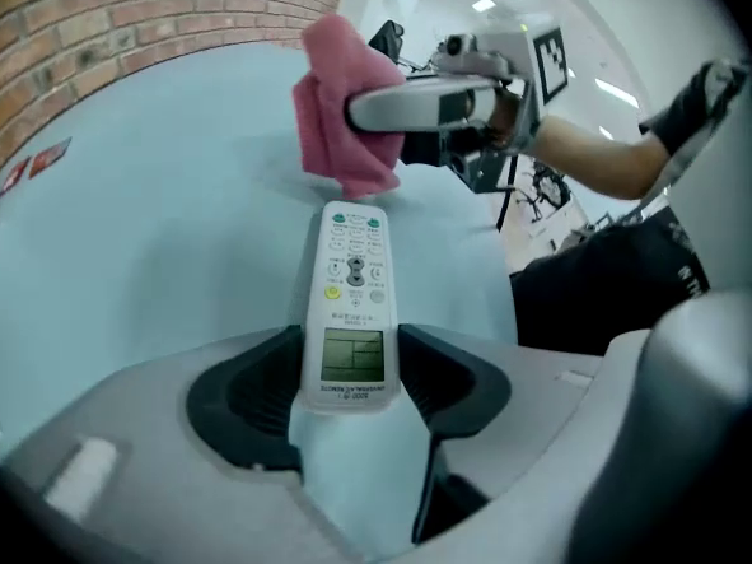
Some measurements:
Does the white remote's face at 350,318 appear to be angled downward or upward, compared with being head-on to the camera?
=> up
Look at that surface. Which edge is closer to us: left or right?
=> left
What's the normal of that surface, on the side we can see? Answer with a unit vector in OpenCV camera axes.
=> (0.27, -0.33, -0.90)
